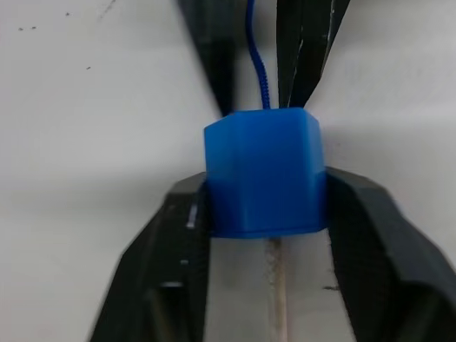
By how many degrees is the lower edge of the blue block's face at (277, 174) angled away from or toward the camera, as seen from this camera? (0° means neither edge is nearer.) 3 degrees toward
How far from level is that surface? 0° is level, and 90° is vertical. 4 degrees
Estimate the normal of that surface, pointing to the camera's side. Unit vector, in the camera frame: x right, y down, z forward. (-0.01, -0.07, -1.00)
